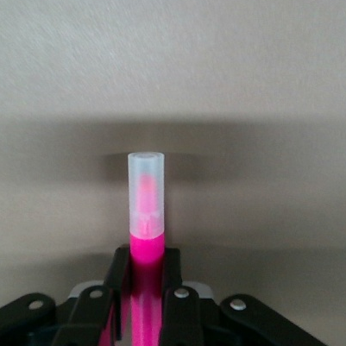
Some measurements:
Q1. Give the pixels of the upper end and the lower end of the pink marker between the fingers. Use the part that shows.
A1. <147, 152> and <146, 345>

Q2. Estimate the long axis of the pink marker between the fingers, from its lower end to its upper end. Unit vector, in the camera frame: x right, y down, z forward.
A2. [0.02, -0.98, -0.22]

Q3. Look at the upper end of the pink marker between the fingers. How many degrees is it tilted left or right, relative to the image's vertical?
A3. 0 deg

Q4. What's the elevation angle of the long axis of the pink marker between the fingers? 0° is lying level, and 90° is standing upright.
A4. 2 deg

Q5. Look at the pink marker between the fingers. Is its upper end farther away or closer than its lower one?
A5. Closer

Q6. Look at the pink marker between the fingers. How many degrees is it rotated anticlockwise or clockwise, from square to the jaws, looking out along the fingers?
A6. Clockwise by 2 deg

